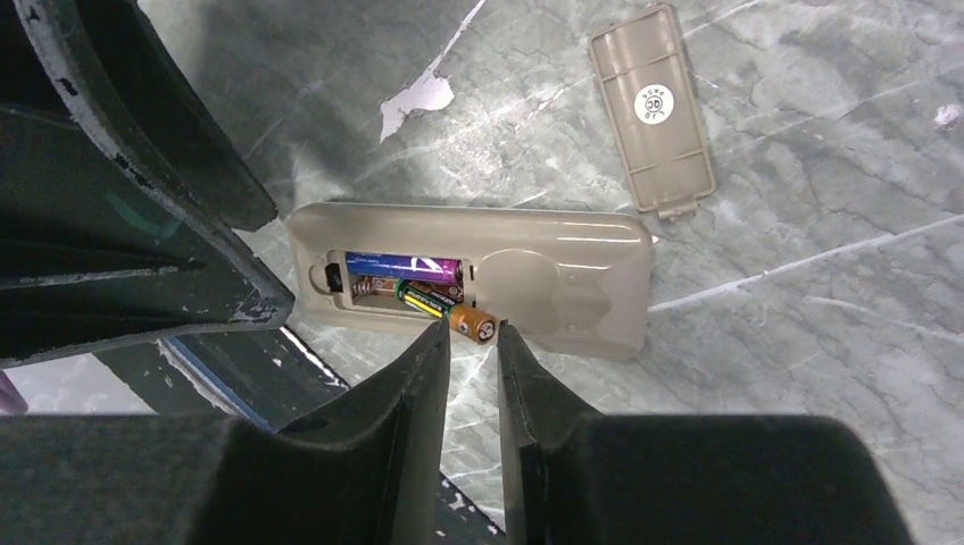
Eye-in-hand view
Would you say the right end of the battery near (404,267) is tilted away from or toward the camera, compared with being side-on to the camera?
toward

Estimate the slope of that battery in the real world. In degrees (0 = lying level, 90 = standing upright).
1°

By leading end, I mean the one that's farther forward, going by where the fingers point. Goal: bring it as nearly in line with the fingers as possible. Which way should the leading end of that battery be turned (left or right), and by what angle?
turn it right by 74°

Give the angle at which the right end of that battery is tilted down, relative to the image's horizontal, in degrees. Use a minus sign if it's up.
5

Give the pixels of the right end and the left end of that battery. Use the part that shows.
(461,273) and (345,262)

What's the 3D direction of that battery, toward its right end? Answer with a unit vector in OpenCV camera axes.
[0.94, 0.09, -0.33]

